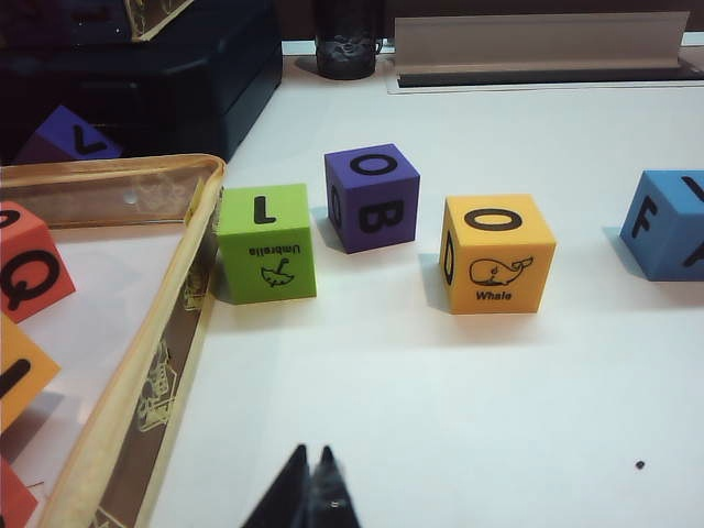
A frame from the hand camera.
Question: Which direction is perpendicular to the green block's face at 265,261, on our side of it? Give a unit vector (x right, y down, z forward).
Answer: x=0.13, y=0.62, z=-0.77

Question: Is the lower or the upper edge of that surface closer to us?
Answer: The upper edge

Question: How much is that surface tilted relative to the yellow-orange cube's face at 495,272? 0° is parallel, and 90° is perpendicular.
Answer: 11°

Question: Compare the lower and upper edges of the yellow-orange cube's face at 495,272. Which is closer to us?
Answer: The upper edge

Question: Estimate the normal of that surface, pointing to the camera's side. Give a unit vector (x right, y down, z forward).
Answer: x=-0.07, y=0.62, z=-0.78

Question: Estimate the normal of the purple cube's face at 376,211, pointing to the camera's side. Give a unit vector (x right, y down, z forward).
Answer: x=0.28, y=0.59, z=-0.76

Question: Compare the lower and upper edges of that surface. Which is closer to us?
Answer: The upper edge

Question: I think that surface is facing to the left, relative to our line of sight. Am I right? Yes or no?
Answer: No

